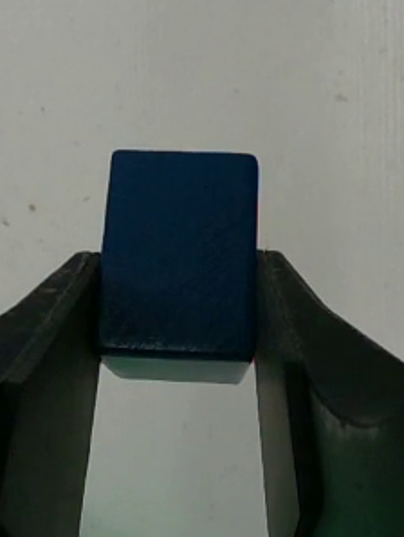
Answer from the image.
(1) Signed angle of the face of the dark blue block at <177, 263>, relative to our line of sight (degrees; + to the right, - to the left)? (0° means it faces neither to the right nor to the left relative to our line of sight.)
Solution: -2
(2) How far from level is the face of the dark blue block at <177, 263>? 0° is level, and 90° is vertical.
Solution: 32°.
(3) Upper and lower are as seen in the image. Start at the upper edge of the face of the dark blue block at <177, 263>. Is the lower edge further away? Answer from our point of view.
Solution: Nope.
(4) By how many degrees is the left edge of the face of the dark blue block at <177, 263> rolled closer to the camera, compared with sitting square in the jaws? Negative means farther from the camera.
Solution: -1
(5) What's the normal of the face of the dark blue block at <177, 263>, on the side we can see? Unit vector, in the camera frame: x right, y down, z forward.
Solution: [-0.01, -0.26, -0.97]
